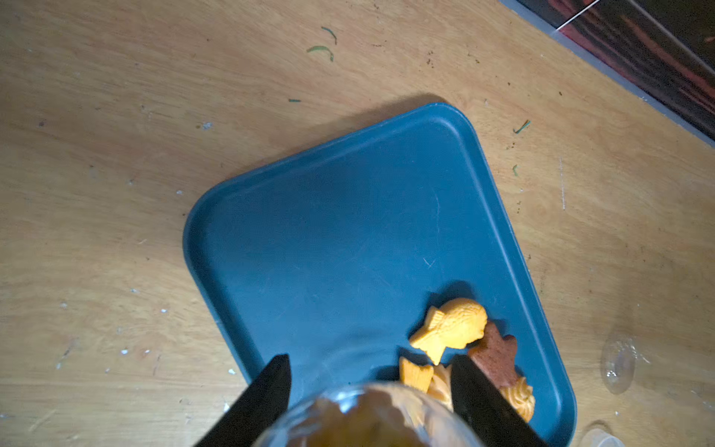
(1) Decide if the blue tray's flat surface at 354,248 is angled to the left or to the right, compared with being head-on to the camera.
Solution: To the right.
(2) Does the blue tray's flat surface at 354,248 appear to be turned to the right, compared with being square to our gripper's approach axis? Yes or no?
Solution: Yes.
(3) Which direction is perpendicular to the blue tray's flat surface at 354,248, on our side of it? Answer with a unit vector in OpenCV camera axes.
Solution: x=0.31, y=-0.06, z=-0.95
